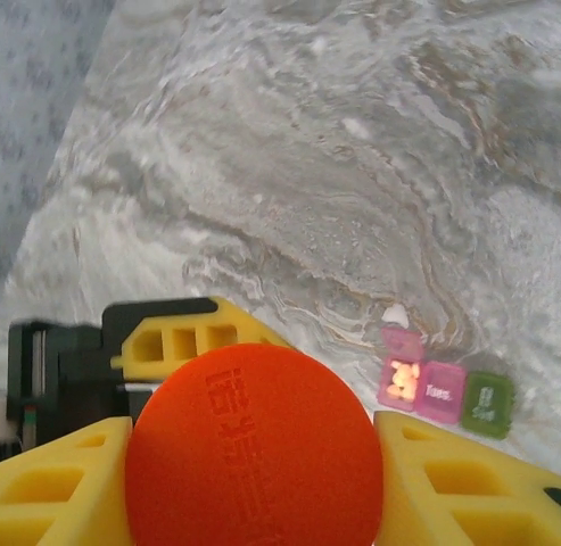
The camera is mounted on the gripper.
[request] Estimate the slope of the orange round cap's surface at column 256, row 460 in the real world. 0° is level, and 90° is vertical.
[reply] 30 deg.
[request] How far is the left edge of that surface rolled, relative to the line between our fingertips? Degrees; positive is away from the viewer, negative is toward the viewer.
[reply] -1
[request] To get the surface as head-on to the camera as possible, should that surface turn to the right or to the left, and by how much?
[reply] Turn it 2 deg to the left.
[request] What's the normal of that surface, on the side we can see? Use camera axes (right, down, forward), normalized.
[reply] [0.08, -0.28, -0.96]
